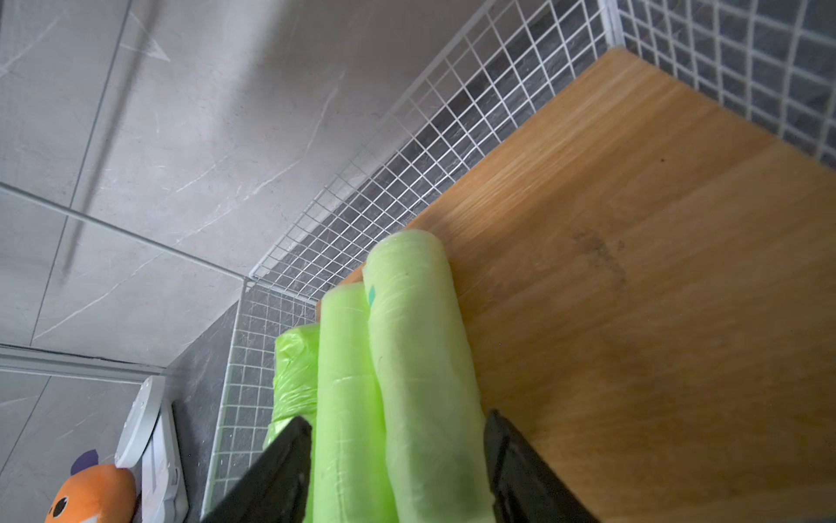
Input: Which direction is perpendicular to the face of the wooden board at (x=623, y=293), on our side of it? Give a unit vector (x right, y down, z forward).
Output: (-0.64, -0.33, -0.69)
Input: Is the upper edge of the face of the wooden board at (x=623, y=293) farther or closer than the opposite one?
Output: farther
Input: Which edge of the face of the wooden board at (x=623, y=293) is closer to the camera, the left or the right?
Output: right
